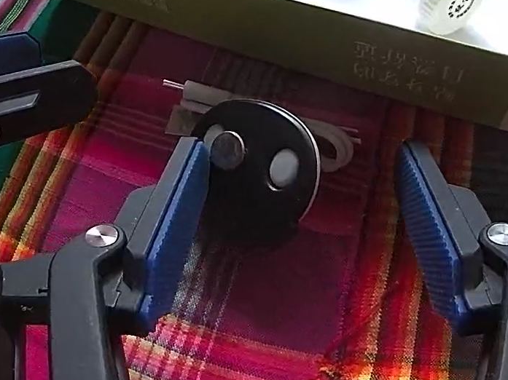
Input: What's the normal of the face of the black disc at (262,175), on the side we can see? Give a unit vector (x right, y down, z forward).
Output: x=-0.34, y=0.08, z=-0.94
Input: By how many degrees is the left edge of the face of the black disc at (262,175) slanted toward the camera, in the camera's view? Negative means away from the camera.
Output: -19
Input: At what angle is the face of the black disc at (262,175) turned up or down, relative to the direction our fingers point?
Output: up by 30°
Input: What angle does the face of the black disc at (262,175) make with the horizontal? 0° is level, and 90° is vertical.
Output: 28°
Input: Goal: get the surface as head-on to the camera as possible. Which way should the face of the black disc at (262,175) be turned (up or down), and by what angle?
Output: turn it up by 3°
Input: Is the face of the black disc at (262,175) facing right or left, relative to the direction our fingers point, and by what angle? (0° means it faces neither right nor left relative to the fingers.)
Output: left by 17°
